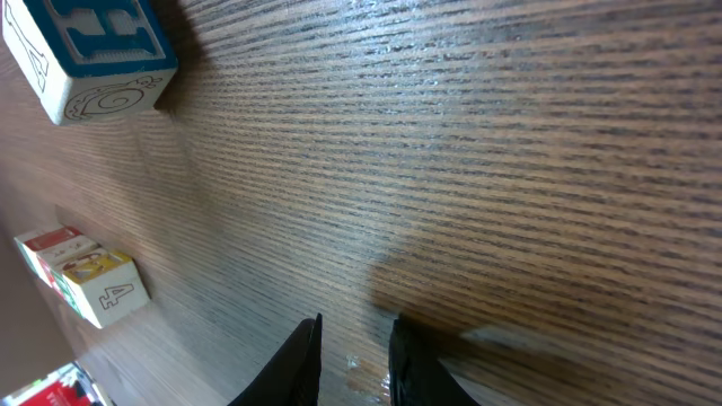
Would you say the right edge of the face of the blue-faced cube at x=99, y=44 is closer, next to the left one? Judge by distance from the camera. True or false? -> false
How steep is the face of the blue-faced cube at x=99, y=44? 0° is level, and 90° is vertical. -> 89 degrees
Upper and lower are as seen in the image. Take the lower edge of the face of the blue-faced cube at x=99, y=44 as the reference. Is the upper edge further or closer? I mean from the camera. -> further
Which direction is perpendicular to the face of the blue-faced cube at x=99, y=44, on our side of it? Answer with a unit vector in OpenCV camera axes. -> (0.69, -0.18, -0.70)
